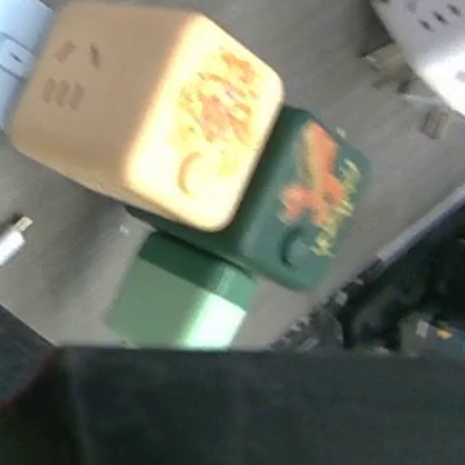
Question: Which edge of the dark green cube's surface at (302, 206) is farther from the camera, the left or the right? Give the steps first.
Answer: Normal (right, down, forward): (0.77, 0.32, -0.55)
Result: the right edge

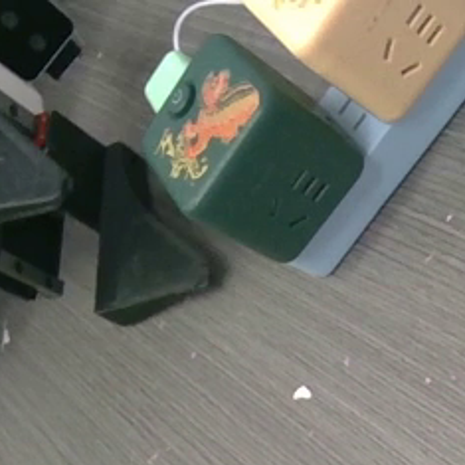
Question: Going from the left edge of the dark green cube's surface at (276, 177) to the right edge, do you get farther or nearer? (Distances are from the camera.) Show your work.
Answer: Normal (right, down, forward): (0.38, 0.53, -0.76)
Result: farther

